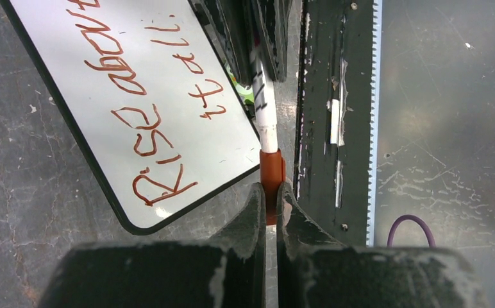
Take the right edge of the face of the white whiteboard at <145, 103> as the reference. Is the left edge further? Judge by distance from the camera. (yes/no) no
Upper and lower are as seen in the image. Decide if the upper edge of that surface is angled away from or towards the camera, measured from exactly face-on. away
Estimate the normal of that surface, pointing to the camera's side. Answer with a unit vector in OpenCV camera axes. [0.67, -0.35, -0.66]
